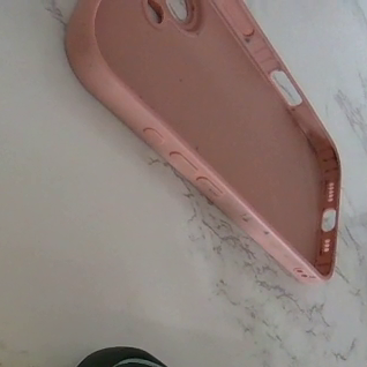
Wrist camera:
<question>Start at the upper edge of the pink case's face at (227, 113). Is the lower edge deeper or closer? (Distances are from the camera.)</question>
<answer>Closer</answer>
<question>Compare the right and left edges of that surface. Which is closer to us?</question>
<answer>Left</answer>
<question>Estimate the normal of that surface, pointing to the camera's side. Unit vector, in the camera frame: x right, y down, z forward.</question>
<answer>[0.77, -0.23, -0.59]</answer>
